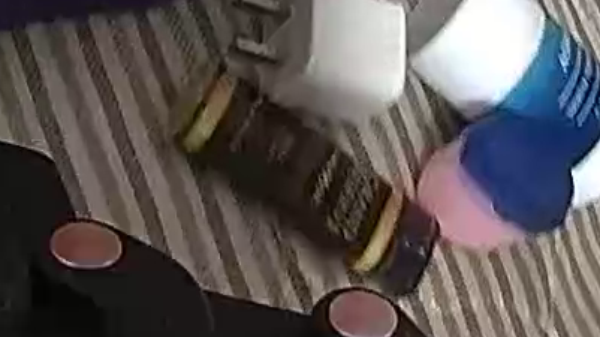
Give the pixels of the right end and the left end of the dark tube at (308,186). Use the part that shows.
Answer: (425,271) and (190,100)
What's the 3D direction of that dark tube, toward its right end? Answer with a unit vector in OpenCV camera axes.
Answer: [0.76, 0.55, 0.34]
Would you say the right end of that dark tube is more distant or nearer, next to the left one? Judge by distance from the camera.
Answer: more distant
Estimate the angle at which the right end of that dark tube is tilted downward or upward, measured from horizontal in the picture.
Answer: down by 36°
